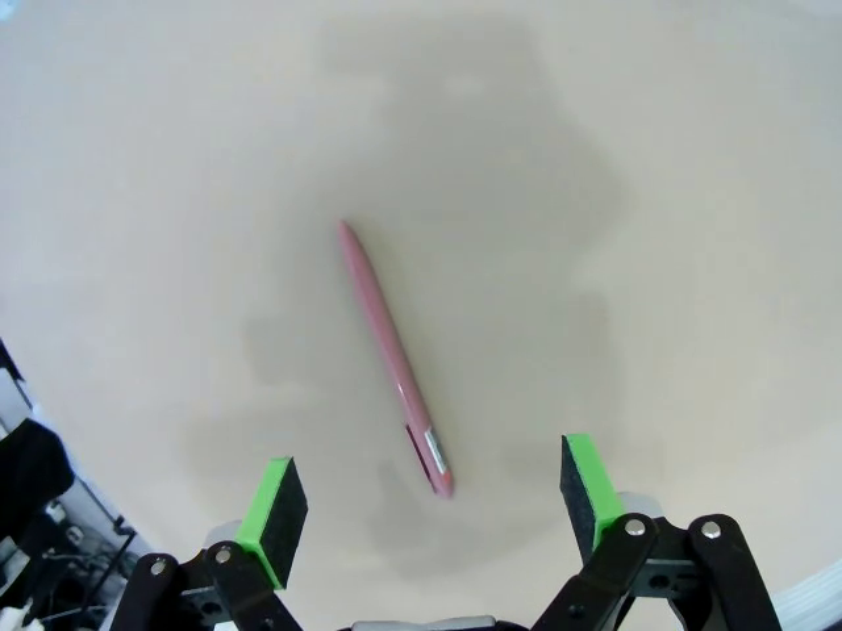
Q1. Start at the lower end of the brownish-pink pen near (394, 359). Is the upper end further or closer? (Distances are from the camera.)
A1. Closer.

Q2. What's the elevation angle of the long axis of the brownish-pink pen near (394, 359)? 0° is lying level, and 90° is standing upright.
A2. 1 deg.

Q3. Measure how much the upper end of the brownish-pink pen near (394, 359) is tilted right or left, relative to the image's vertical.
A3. 21 deg left.

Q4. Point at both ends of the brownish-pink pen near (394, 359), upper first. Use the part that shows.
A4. (344, 220) and (447, 496)

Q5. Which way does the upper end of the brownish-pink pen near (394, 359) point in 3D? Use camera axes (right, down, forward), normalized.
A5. (-0.30, -0.89, -0.34)

